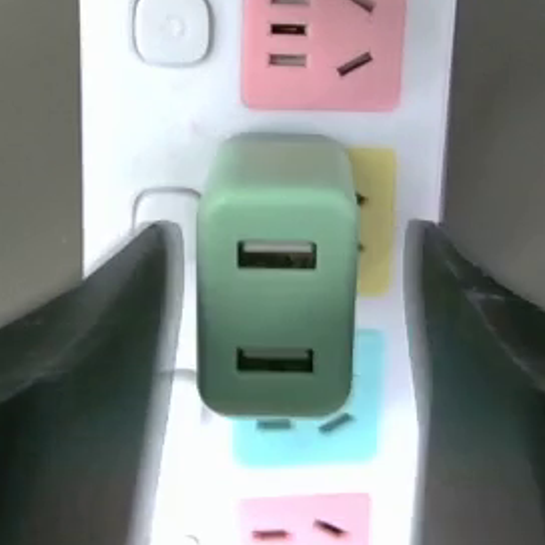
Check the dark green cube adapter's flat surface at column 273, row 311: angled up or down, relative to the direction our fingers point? Up
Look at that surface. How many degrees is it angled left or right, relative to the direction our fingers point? 1° right
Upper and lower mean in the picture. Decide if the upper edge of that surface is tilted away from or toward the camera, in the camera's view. Toward
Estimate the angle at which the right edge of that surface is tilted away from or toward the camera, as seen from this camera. 2° toward
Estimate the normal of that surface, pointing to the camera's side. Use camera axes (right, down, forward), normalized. x=-0.03, y=0.37, z=-0.93
